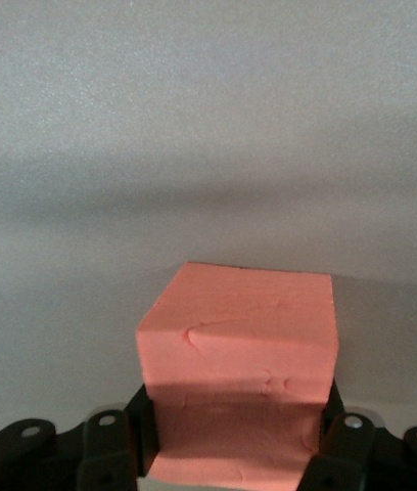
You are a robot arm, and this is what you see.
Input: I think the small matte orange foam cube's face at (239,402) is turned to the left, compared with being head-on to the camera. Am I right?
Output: yes
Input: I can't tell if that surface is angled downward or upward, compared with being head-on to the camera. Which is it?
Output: down
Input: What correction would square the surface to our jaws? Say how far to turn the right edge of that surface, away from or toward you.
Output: turn it 3 deg away from me
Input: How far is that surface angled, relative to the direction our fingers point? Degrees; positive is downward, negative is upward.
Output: 16
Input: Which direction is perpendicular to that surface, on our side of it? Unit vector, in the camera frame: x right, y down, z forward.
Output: [-0.19, 0.35, -0.92]
